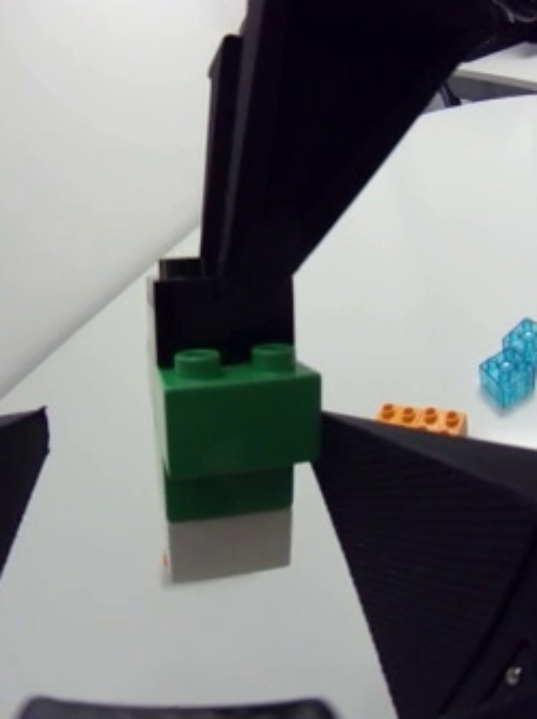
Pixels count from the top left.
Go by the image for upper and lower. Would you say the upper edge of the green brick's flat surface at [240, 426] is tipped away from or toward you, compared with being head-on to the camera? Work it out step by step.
Normal (right, down, forward): [0.29, 0.23, -0.93]
Result: Toward.

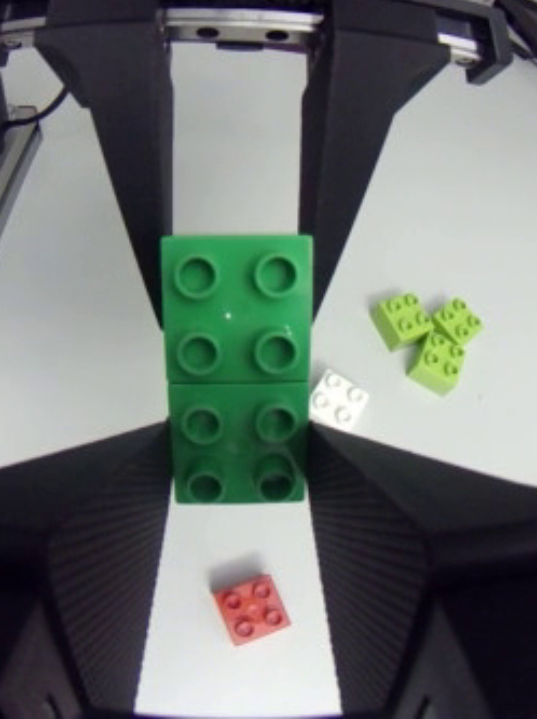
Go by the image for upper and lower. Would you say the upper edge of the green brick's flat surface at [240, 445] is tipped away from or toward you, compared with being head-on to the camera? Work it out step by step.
Normal (right, down, forward): [0.06, 0.26, -0.96]
Result: Toward.

